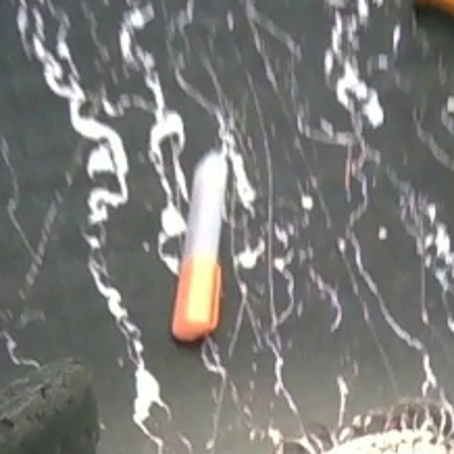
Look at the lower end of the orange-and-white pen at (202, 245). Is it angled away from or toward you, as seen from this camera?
toward

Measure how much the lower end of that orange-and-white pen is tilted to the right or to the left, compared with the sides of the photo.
left by 5°

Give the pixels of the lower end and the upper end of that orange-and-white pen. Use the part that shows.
(194, 341) and (211, 149)

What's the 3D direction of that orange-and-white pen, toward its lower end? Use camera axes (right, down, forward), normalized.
x=-0.06, y=0.77, z=-0.64

